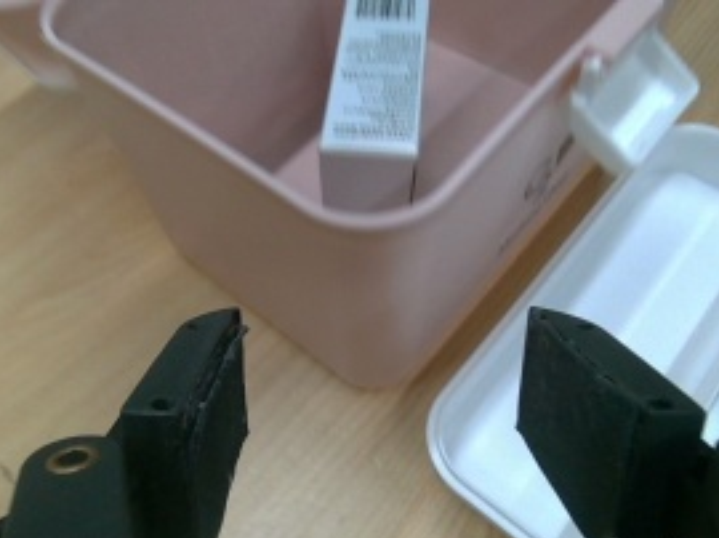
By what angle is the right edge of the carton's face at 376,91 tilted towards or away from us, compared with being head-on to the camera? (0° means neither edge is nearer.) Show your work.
Normal (right, down, forward): x=-0.01, y=-0.53, z=-0.85
Result: 0 degrees
